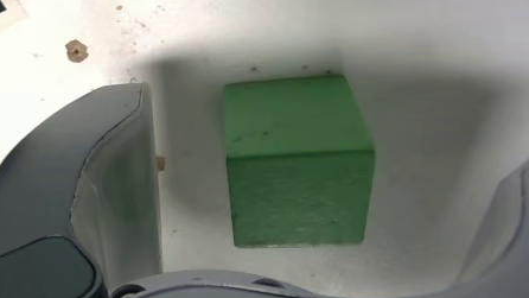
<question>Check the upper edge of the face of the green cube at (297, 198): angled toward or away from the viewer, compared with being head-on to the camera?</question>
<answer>toward</answer>
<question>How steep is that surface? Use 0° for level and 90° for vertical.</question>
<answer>3°</answer>
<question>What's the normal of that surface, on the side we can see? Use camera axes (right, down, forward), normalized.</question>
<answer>x=0.06, y=0.59, z=-0.80</answer>
